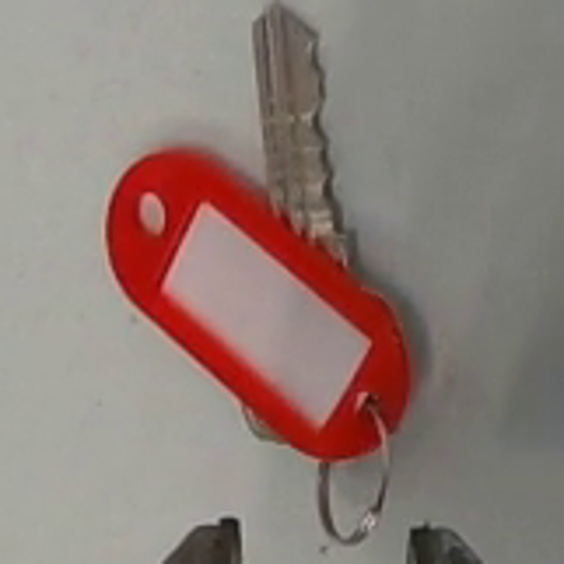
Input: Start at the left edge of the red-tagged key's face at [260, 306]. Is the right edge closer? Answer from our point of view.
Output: yes
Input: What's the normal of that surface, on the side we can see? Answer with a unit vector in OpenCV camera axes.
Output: [-0.55, 0.06, -0.84]
